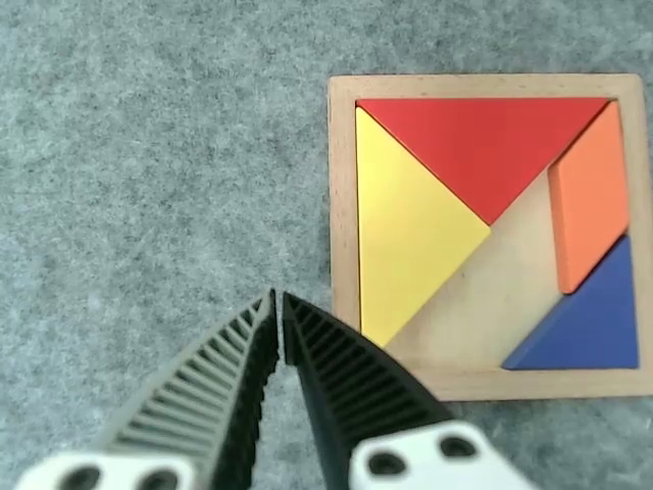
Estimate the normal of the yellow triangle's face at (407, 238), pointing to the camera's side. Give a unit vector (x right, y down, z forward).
(0.02, -0.10, -1.00)
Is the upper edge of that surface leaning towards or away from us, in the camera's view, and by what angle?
6° away.
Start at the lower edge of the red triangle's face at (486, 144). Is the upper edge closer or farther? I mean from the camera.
Farther.
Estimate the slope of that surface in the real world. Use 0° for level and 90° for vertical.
1°.
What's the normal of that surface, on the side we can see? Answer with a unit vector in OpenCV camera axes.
(0.03, -0.10, -0.99)
